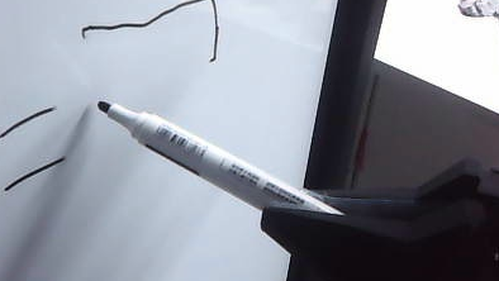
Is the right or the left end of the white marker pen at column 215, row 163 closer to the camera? right
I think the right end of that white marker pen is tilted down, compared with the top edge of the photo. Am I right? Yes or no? yes
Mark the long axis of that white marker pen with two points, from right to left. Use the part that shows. column 336, row 223 and column 96, row 106
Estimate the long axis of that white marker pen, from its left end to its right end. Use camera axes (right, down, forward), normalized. [0.89, 0.42, -0.17]
